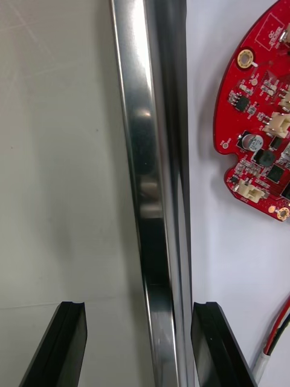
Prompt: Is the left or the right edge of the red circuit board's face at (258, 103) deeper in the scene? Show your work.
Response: Normal (right, down, forward): [0.17, 0.32, -0.93]
Result: the right edge

